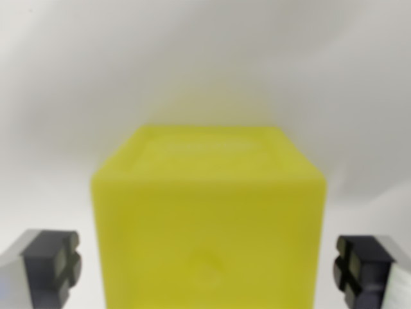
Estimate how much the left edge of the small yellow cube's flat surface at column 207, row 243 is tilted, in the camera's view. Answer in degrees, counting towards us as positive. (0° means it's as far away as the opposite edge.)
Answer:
0
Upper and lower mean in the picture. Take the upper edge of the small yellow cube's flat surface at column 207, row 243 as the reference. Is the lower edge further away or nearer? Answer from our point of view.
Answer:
Further away.
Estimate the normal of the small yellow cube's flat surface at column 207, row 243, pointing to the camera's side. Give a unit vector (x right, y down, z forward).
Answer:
(-0.01, 0.27, -0.96)
